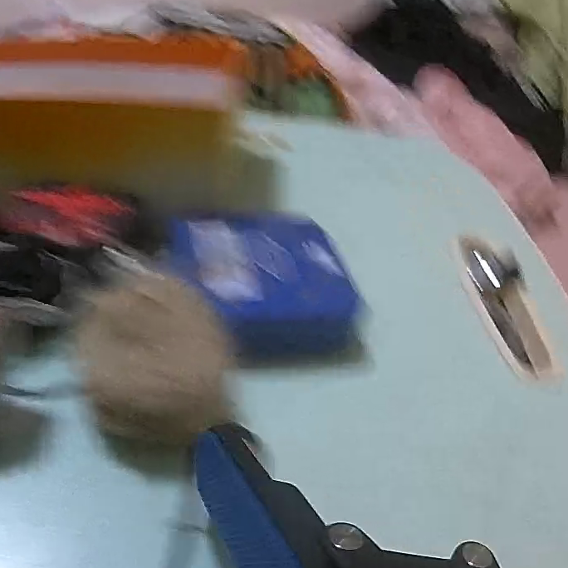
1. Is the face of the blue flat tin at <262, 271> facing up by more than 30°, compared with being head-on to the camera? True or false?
True
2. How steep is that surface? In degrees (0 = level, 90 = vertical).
1°
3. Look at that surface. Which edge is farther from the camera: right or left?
Right
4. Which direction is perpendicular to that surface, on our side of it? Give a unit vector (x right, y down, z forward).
x=0.18, y=-0.77, z=-0.61
